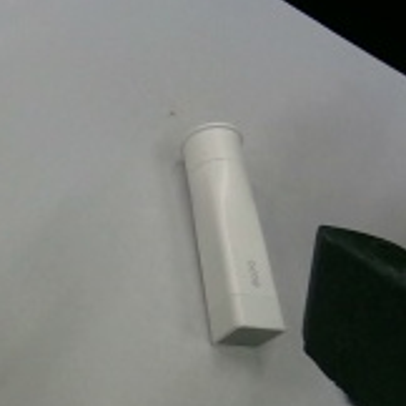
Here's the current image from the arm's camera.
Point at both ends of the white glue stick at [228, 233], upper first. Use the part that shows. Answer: [207, 124] and [248, 345]
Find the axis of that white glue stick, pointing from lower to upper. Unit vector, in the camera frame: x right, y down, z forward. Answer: x=-0.14, y=-0.85, z=0.51
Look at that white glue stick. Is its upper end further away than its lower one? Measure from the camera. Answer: Yes
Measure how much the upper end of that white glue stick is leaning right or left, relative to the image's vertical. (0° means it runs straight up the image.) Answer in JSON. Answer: {"direction": "left", "degrees": 11}
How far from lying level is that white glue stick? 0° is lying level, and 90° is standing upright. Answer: 4 degrees
